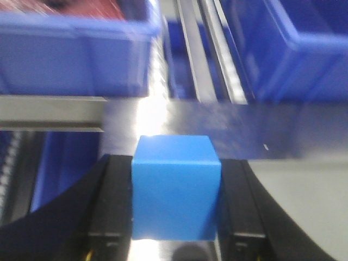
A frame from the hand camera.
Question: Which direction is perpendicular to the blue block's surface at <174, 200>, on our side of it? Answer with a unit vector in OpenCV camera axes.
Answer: [0.05, 0.45, -0.89]

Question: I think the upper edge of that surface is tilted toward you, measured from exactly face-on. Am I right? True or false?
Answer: True

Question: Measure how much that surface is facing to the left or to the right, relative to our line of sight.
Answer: To the right by 4°

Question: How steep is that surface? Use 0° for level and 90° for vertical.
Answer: 70°

